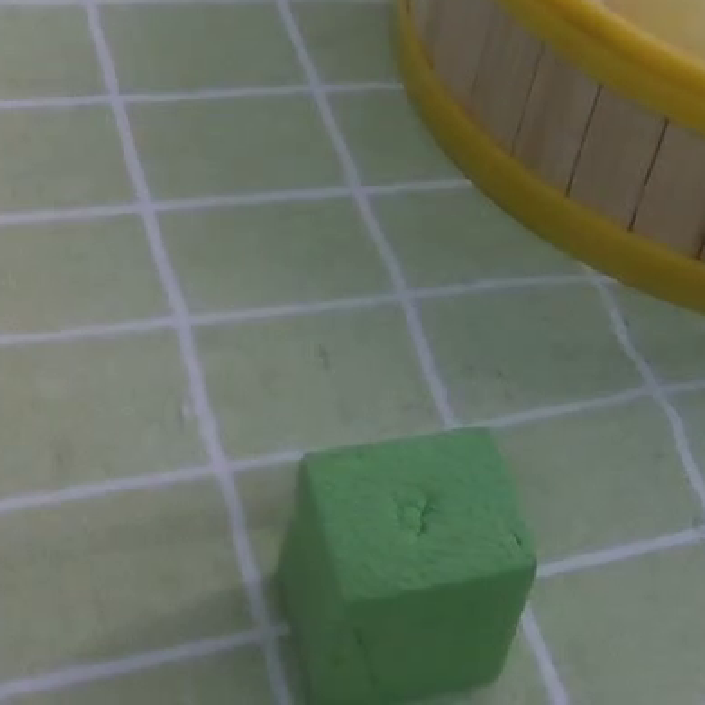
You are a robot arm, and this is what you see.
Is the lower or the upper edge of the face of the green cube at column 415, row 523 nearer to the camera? lower
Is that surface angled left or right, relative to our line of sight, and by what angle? 11° right
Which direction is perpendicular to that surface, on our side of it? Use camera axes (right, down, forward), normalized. [0.14, -0.67, -0.73]
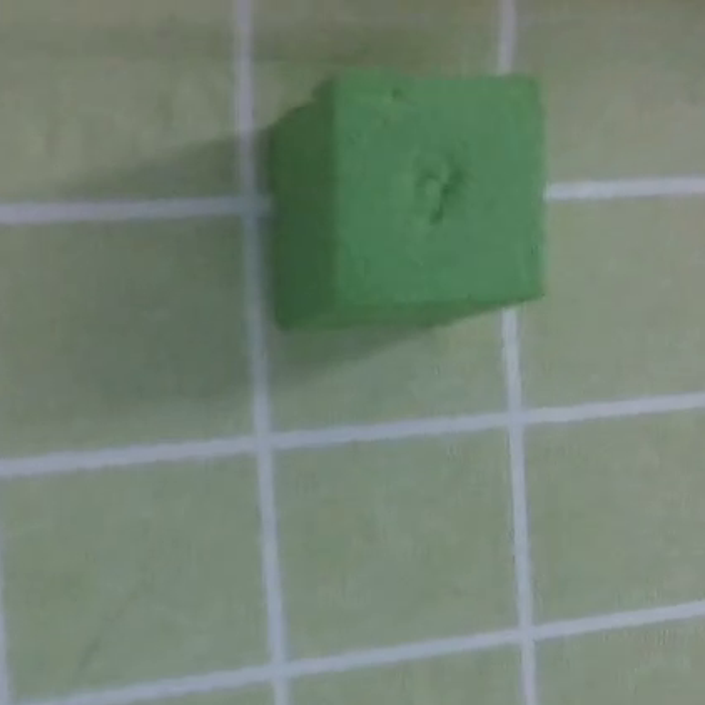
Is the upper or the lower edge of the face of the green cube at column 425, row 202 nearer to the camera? lower
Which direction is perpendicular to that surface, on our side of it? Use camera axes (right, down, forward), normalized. [0.34, -0.12, -0.93]
